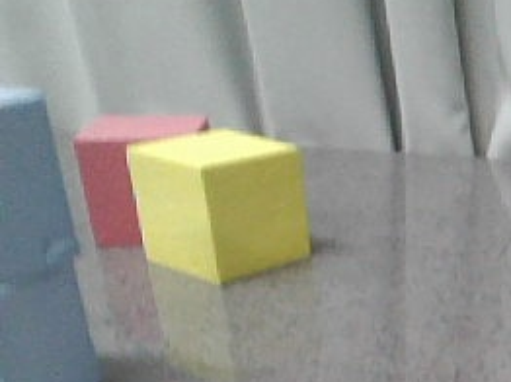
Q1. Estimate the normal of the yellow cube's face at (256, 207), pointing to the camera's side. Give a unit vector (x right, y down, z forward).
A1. x=0.62, y=0.16, z=-0.77

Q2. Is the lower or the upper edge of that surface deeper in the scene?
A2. lower

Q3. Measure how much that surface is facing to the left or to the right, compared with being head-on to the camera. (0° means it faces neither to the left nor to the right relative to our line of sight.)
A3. right by 39°

